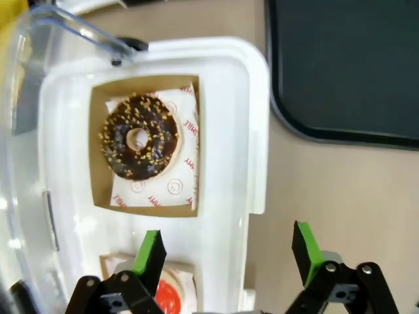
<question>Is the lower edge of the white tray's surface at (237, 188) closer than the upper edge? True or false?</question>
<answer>false</answer>
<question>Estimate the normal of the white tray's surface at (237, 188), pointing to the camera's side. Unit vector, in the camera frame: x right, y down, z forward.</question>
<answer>(-0.18, 0.10, -0.98)</answer>
